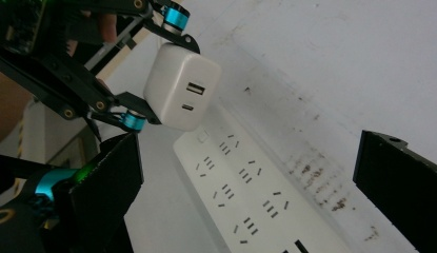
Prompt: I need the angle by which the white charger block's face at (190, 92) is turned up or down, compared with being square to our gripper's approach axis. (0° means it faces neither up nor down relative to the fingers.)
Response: Down by 7 degrees

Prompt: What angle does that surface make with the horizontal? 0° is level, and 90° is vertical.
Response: 70 degrees

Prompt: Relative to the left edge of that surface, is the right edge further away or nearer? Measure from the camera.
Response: Further away

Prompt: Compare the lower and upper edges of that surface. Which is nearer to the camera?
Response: Upper

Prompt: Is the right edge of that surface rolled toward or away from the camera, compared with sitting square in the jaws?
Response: Away

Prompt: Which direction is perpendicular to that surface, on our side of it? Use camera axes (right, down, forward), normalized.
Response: x=0.37, y=0.40, z=-0.84

